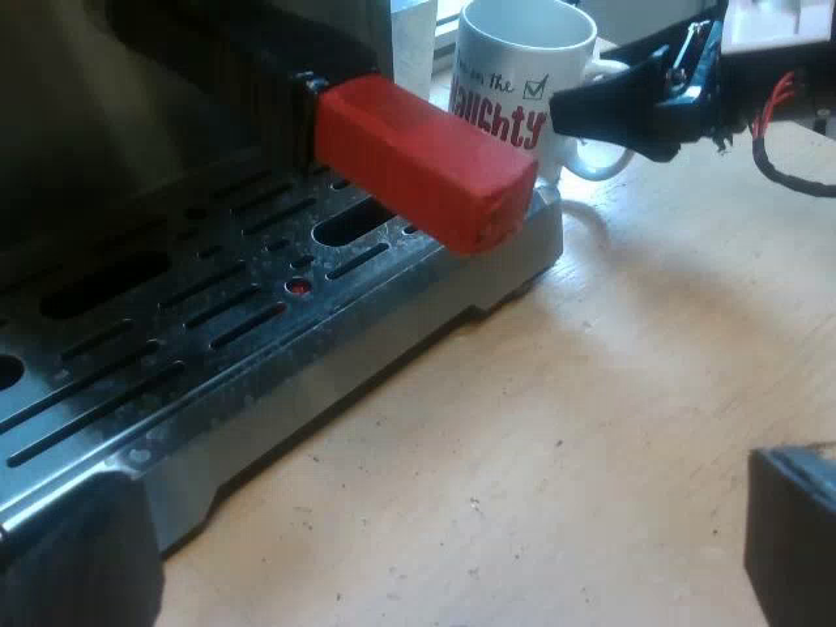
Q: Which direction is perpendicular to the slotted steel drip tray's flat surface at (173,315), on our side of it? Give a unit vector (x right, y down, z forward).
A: [0.11, -0.72, -0.68]
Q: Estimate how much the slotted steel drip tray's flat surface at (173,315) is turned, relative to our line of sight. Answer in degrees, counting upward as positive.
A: 46
